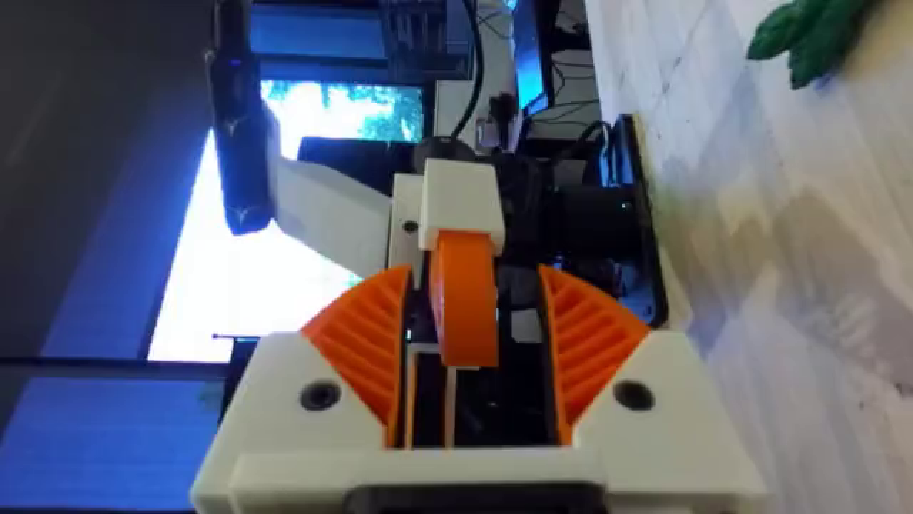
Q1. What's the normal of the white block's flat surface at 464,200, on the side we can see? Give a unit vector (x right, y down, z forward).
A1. (0.05, -0.75, -0.66)

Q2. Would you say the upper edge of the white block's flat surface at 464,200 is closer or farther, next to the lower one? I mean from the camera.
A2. farther

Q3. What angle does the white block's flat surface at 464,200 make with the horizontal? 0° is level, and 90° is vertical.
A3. 89 deg

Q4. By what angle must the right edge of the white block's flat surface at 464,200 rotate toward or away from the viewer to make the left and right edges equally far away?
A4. turn it 6 deg toward the viewer

